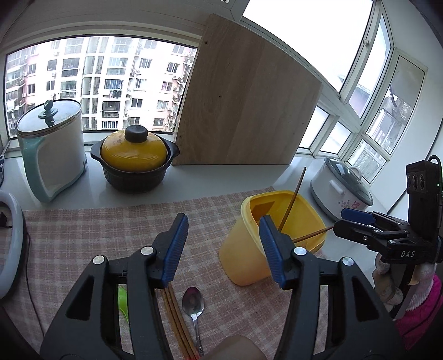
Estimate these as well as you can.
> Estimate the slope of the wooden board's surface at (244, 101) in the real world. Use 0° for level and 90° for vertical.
83°.
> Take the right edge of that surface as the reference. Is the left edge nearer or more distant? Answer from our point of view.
Nearer.
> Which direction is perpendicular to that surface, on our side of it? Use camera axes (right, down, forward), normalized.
(0.48, 0.58, -0.66)
